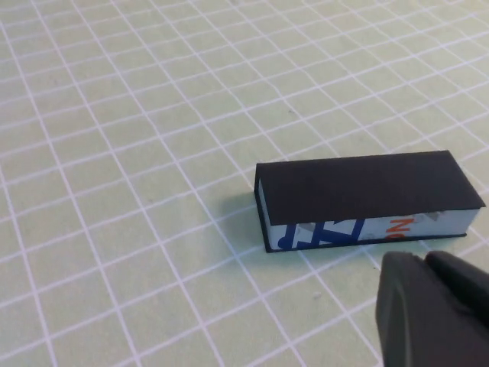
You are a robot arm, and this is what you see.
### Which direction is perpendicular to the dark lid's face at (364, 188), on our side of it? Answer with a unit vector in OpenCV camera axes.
x=0.04, y=-0.64, z=-0.76

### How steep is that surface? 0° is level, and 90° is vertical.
3°

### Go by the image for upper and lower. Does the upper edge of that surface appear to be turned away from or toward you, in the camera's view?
away

